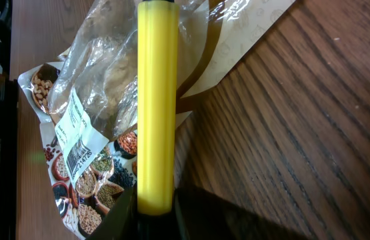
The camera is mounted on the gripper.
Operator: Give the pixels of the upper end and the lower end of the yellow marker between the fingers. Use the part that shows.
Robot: (159, 0) and (155, 215)
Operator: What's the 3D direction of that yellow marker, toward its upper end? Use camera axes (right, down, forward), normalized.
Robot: x=0.03, y=-1.00, z=-0.07
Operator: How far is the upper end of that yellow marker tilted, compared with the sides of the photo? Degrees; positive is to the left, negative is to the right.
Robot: -1
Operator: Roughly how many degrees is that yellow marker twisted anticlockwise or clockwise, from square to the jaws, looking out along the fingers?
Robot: 1° clockwise
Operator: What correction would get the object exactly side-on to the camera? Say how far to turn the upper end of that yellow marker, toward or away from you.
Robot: turn it 2° away from me
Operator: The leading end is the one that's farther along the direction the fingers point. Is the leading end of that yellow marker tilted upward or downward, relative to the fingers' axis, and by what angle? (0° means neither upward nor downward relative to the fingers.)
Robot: 69° up
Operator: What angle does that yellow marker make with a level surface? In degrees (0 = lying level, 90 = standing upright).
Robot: 12°
